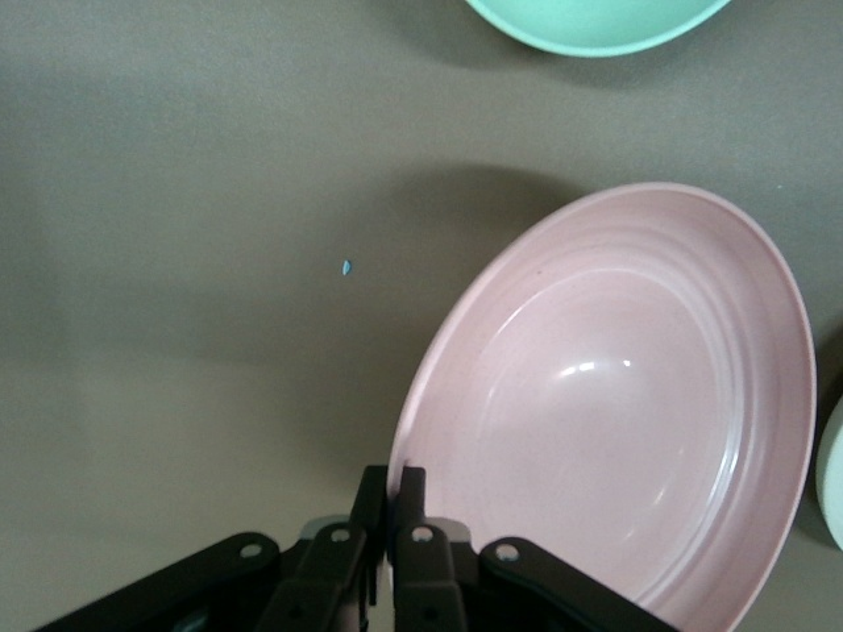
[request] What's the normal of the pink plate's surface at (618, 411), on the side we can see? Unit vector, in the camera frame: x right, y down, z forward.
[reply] (0.17, 0.13, -0.98)
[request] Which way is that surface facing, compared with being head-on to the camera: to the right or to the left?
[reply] To the right.
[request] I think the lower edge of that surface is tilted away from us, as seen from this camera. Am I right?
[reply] Yes.
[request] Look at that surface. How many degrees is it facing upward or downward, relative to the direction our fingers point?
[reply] Downward by 4°.
